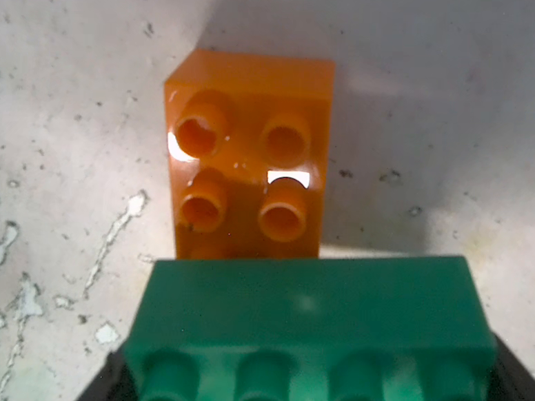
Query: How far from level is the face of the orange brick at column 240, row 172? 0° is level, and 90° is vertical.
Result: 7 deg.
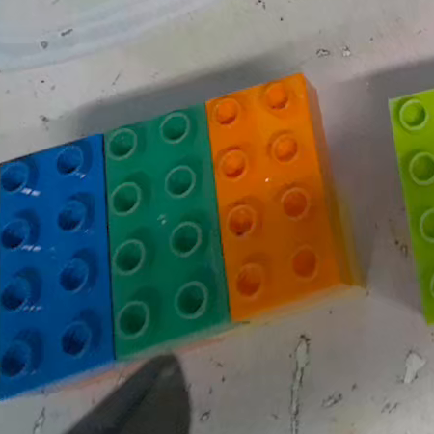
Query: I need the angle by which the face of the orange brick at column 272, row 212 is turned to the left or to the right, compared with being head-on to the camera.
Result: 19 deg left.
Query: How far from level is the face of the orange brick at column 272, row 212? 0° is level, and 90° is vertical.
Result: 1 deg.
